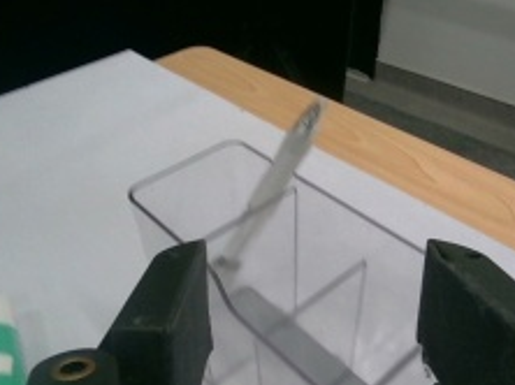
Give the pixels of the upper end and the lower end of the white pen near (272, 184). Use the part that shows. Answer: (322, 100) and (225, 266)
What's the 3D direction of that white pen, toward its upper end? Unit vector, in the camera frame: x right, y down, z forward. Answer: (0.47, -0.82, -0.33)
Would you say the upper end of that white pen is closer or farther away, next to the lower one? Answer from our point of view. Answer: Closer
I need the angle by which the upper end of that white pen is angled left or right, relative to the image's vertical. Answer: Right by 30 deg
